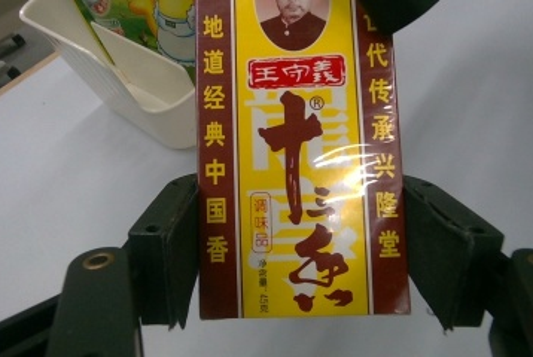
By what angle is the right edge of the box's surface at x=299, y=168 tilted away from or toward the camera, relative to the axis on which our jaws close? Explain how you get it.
Normal (right, down, forward): [-0.06, -0.07, -1.00]
Line between the fingertips: [1.00, 0.00, 0.01]
Result: Toward the camera by 4 deg
